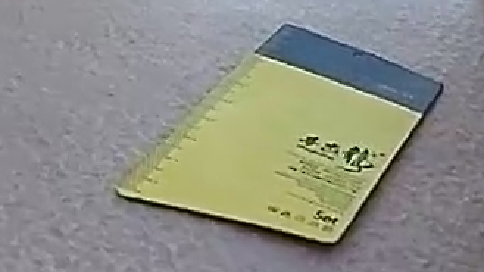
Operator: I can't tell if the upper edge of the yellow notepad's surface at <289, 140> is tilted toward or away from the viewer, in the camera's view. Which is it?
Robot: away from the viewer
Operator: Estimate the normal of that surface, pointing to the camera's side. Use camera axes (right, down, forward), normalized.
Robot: (0.07, -0.83, -0.56)
